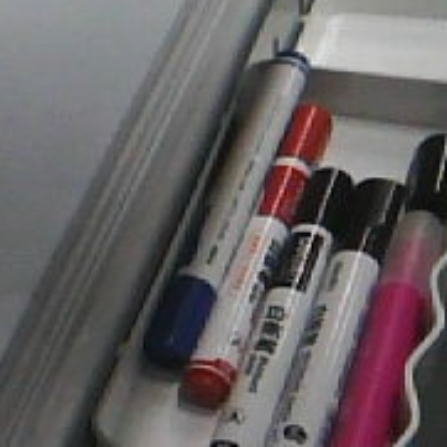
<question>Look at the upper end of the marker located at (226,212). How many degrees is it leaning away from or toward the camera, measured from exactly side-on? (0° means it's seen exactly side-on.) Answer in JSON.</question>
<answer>{"direction": "away", "degrees": 43}</answer>
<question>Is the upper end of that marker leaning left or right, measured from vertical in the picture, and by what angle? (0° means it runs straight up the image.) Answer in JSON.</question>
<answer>{"direction": "right", "degrees": 22}</answer>
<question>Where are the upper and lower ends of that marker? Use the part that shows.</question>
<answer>(292,51) and (163,366)</answer>
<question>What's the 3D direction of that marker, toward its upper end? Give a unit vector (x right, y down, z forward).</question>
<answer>x=0.26, y=-0.70, z=0.66</answer>
